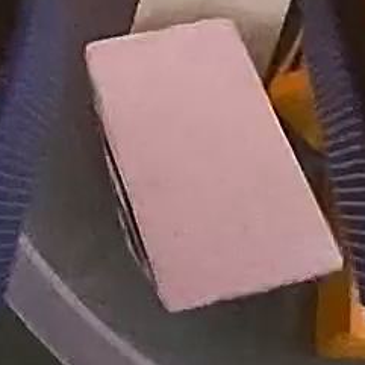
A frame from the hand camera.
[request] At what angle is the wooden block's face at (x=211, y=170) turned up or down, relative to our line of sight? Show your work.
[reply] Normal (right, down, forward): (0.04, -0.46, -0.89)
Result: 28 deg up
